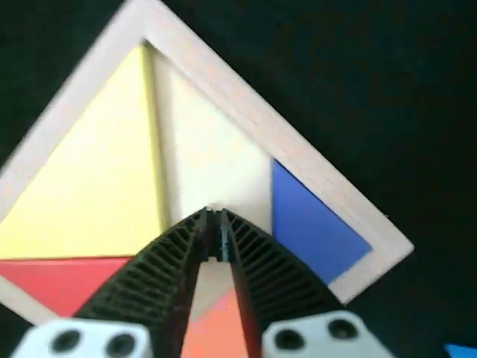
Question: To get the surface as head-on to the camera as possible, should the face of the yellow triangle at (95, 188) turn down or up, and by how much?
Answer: Turn it 23 degrees up

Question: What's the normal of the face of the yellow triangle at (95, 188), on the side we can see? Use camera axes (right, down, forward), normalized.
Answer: x=-0.02, y=0.33, z=-0.94

